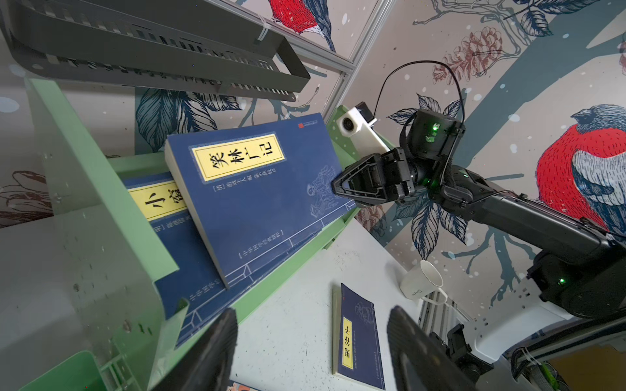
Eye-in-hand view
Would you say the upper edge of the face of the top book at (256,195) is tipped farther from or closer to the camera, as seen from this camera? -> farther from the camera
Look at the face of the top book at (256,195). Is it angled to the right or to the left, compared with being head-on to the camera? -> to the right
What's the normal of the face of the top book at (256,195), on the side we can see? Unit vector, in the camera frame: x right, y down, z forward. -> (0.59, -0.25, -0.77)
